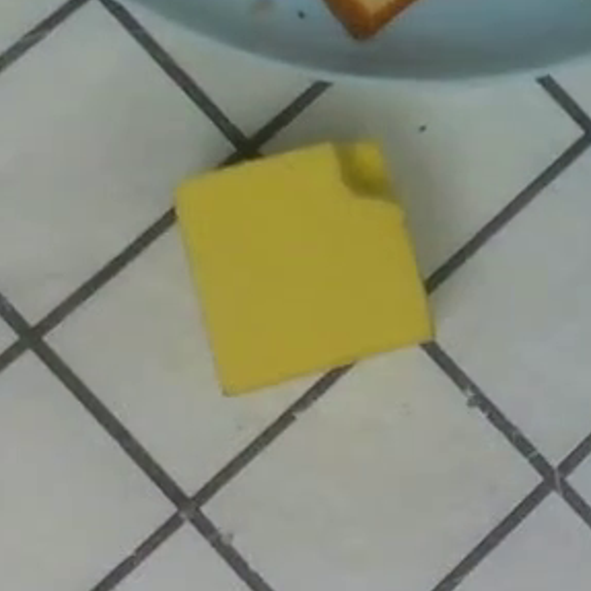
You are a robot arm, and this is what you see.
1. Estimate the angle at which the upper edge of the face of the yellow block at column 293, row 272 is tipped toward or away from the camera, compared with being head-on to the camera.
away from the camera by 5 degrees
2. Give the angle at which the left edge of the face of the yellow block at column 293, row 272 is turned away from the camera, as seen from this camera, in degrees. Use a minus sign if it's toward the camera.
0
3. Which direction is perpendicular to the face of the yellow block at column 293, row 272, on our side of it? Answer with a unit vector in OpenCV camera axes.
x=0.00, y=-0.08, z=-1.00
